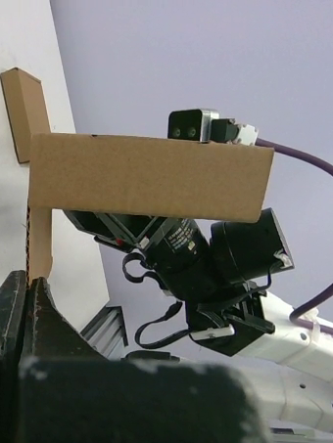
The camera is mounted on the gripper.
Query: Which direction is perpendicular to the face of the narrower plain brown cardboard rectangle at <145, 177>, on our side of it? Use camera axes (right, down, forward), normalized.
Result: x=0.18, y=0.14, z=-0.97
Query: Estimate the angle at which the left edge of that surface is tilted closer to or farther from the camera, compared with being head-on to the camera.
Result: 7 deg closer to the camera.
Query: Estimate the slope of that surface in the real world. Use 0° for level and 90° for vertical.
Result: 74 deg.
